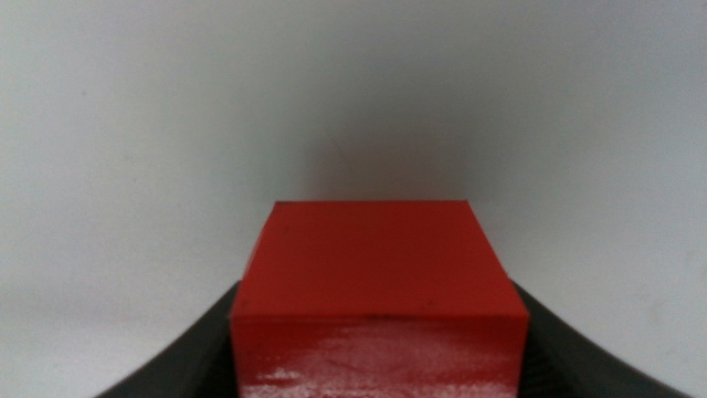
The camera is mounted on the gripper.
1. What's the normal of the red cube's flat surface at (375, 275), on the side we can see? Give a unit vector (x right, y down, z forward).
x=0.04, y=-0.91, z=-0.41
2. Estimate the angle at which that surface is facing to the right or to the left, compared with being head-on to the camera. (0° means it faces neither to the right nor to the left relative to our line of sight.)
6 degrees to the right
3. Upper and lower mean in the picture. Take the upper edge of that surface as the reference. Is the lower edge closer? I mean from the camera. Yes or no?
yes
